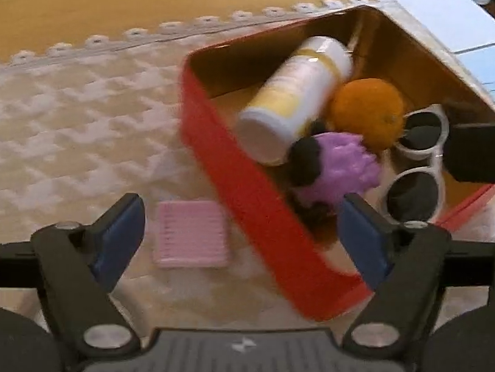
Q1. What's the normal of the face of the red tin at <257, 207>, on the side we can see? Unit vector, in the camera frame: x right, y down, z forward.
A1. (-0.85, 0.36, -0.38)

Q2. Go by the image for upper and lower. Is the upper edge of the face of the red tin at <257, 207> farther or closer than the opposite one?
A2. closer

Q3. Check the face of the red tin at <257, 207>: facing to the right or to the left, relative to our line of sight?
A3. to the left

